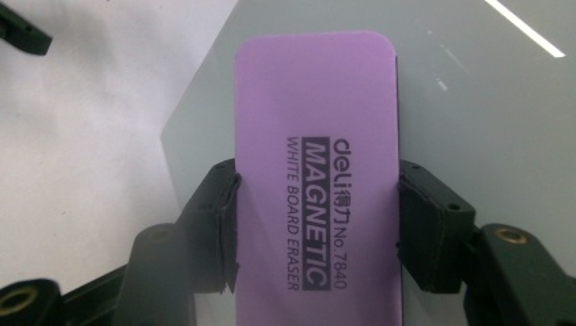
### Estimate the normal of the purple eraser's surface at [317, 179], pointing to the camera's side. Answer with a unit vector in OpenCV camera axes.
(-0.14, -0.01, -0.99)

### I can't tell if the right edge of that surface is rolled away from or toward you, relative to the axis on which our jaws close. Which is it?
toward me

